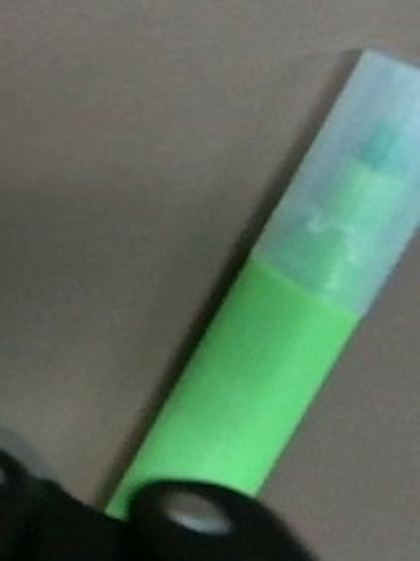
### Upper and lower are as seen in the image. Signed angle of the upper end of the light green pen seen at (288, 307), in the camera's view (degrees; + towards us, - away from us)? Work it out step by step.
Ends: upper (412, 66); lower (164, 550)
Axis, lower to upper (right, down, forward): [0.43, -0.86, -0.26]
Result: 15

